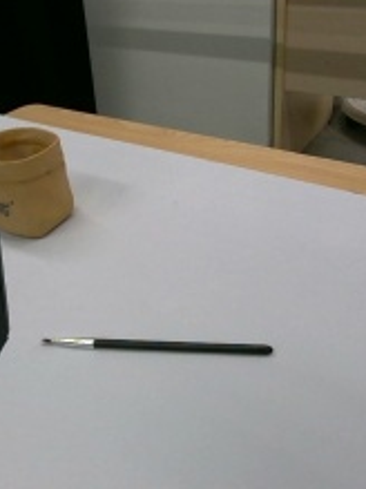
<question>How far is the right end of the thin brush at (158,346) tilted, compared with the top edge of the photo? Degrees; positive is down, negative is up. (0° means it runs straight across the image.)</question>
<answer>2</answer>
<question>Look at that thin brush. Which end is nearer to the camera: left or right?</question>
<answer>Right</answer>
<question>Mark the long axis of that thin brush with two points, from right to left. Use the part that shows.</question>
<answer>(273,350) and (43,341)</answer>
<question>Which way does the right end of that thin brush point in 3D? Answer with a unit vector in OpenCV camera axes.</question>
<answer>(0.99, 0.01, -0.12)</answer>
